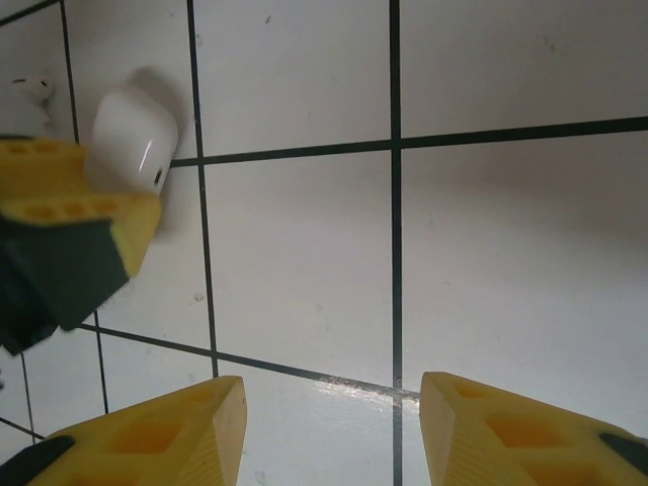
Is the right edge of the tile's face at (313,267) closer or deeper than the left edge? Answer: closer
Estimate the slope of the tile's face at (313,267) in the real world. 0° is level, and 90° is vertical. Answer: 0 degrees
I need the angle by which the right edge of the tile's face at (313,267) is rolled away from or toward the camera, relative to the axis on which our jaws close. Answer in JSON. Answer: {"direction": "toward", "degrees": 27}
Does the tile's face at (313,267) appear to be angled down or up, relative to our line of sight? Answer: down
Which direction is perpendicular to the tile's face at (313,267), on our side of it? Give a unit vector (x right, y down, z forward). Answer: (-0.46, 0.12, -0.88)
